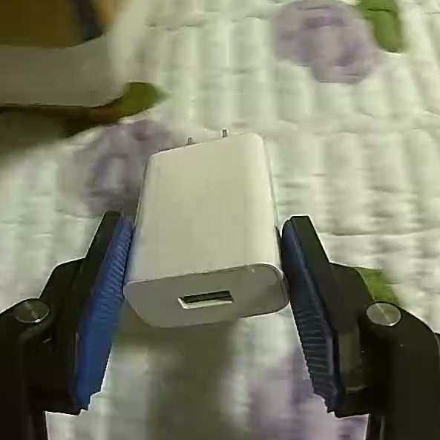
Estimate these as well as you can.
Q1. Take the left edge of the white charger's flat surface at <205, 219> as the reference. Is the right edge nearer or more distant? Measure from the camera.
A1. Nearer

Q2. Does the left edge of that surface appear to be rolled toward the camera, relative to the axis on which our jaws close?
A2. No

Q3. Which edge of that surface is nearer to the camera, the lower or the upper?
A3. The lower edge

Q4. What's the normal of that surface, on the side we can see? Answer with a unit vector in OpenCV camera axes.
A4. (-0.22, -0.70, -0.68)

